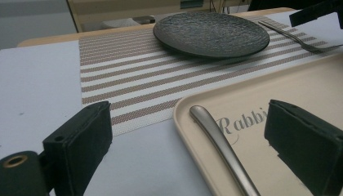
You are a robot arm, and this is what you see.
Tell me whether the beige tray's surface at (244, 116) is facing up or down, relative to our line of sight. Up
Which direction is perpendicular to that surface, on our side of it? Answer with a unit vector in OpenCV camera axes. [0.02, -0.74, -0.67]
